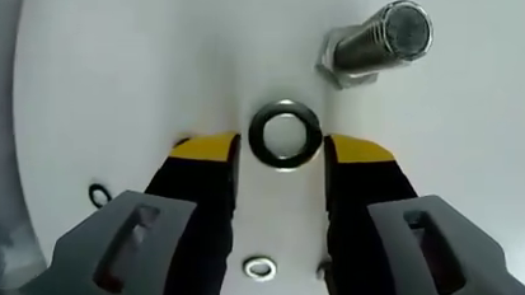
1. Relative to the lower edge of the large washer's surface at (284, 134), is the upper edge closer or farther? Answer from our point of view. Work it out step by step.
Normal (right, down, forward): [-0.03, 0.21, -0.98]
Result: Closer.
